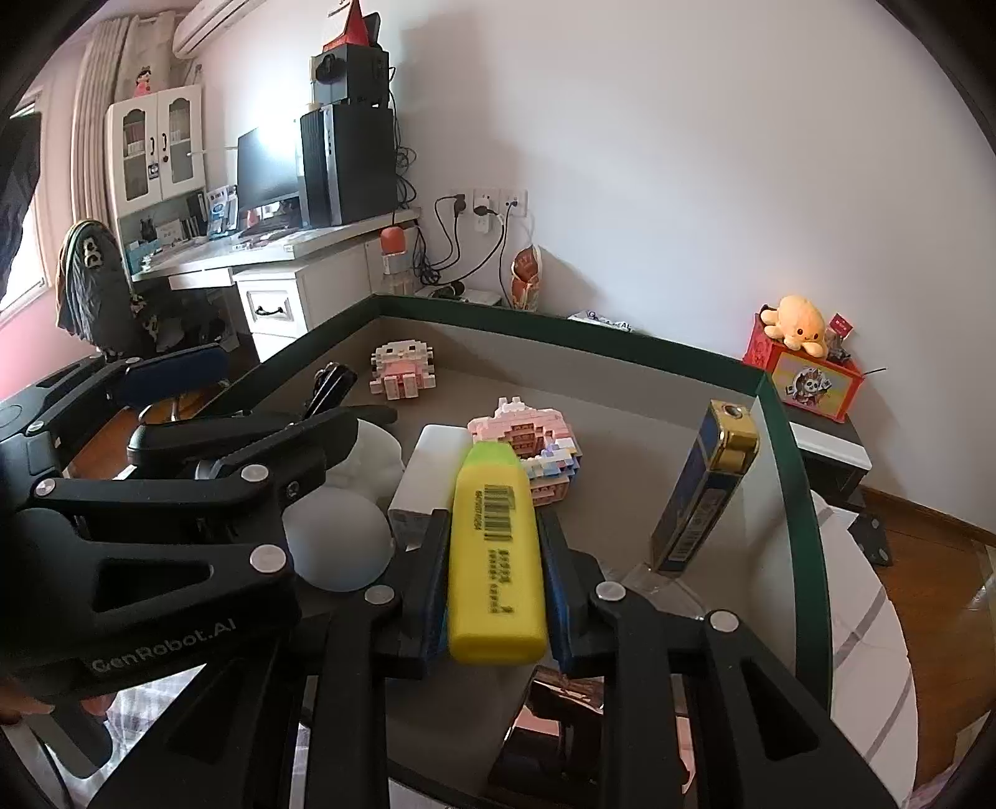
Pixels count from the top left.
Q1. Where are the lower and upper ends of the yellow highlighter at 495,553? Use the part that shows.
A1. 502,665 and 489,441

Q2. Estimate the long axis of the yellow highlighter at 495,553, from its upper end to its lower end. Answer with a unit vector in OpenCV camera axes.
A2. (0.05, 0.52, -0.85)

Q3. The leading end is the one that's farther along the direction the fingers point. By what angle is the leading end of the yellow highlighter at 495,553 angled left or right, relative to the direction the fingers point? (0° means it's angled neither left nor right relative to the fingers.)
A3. 2 degrees left

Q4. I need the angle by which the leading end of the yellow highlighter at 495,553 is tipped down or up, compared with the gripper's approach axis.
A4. 20 degrees up

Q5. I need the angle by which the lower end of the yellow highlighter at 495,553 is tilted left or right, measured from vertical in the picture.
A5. 3 degrees right

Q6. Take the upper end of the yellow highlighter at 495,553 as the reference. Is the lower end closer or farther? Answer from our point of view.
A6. closer

